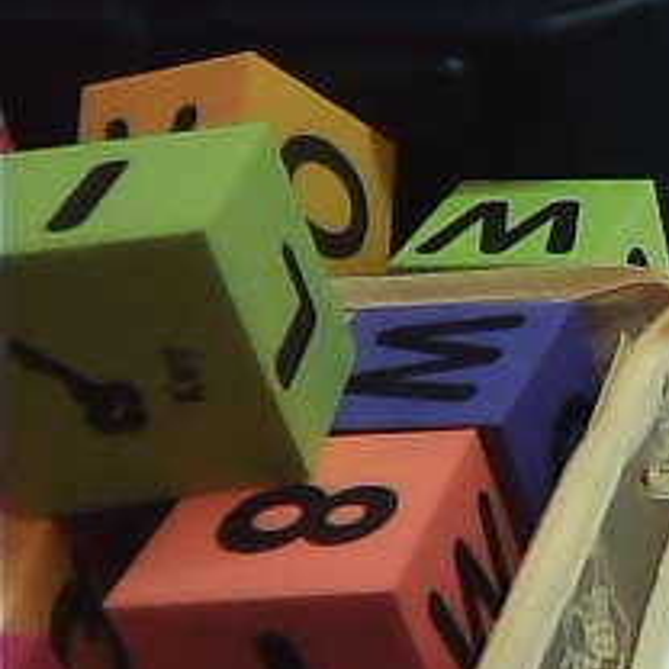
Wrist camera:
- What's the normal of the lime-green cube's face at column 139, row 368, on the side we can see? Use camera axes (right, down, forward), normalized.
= (-0.19, 0.46, -0.87)
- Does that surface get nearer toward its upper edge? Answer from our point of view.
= yes
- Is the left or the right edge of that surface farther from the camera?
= the left edge
